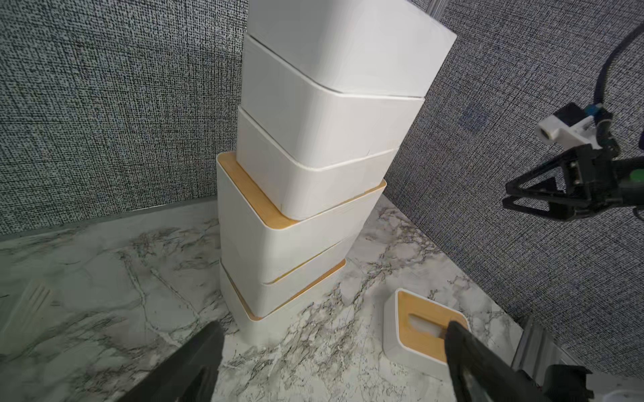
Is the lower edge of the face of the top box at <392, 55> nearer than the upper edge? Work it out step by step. Normal (right, down, forward): x=0.62, y=0.60, z=-0.50
Result: No
